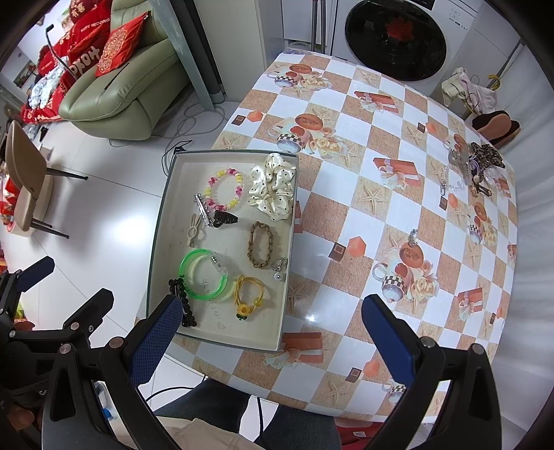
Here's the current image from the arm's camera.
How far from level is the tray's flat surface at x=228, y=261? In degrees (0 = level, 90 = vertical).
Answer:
0 degrees
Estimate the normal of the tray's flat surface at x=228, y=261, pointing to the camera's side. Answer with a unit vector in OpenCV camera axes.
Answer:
[-0.03, -0.23, -0.97]
